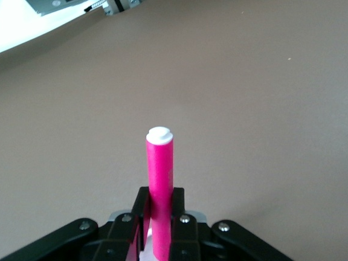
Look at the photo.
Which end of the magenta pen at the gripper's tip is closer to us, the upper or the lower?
upper

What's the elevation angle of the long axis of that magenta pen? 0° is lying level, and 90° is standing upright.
48 degrees

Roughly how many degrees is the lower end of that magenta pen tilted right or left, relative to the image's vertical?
1 degree right

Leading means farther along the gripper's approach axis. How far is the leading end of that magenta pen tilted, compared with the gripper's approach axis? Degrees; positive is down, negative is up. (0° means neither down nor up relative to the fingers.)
73

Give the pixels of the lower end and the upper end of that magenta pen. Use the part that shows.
(161, 260) and (159, 127)

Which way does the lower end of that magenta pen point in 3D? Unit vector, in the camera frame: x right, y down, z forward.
[-0.01, 0.89, 0.45]

